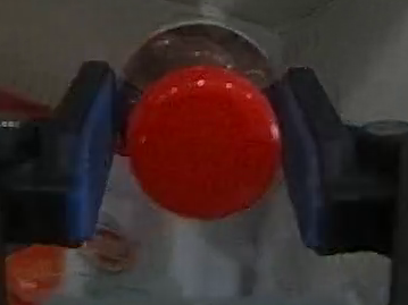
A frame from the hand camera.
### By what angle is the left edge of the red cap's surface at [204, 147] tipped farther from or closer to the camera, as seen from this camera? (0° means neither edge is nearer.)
Farther by 3°

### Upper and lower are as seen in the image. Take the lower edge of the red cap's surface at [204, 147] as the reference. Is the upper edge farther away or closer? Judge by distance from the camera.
Closer

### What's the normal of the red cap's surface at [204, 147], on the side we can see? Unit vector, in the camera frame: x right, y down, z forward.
x=-0.04, y=0.38, z=-0.93

